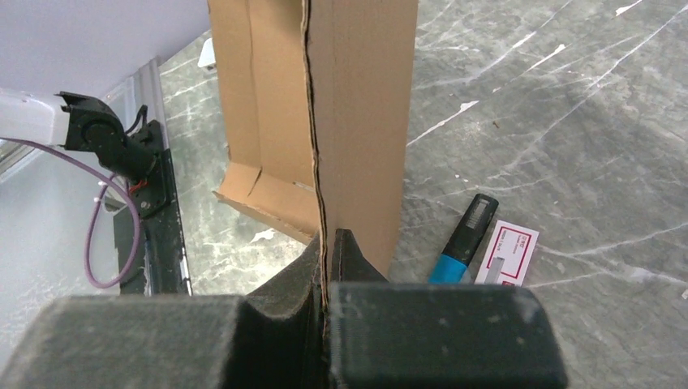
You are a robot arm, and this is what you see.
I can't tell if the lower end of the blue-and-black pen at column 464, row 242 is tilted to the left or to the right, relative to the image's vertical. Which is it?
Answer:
Left.
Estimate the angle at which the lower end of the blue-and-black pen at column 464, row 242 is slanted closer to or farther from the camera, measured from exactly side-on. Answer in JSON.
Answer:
{"direction": "closer", "degrees": 17}
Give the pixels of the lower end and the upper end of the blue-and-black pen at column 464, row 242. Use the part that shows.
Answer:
column 440, row 288 and column 488, row 196
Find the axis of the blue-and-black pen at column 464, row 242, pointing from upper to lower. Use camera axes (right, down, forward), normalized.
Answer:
(-0.53, 0.82, -0.23)
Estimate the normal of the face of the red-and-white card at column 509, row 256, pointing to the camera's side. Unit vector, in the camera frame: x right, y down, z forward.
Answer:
(-0.36, -0.40, -0.84)
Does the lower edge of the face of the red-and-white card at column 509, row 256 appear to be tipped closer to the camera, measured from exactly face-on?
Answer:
Yes.
